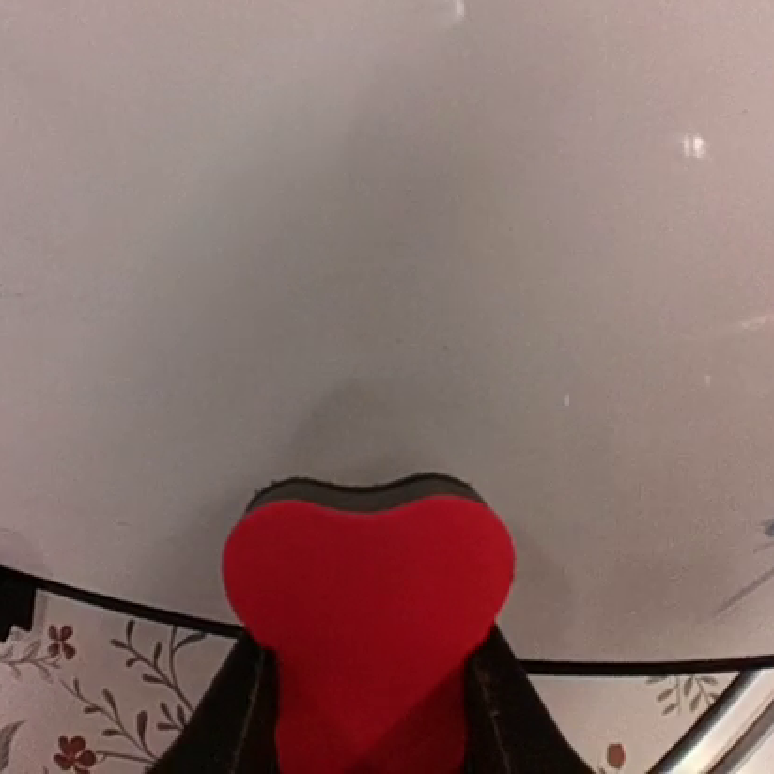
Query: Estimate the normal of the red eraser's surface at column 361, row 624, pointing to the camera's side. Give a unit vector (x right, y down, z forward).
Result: x=0.05, y=0.03, z=-1.00
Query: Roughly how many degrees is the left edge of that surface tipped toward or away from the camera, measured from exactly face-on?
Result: 0 deg
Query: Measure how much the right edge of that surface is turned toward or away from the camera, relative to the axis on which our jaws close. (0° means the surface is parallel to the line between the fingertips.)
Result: away from the camera by 1 deg
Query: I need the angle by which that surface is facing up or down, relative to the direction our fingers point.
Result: up by 30 deg
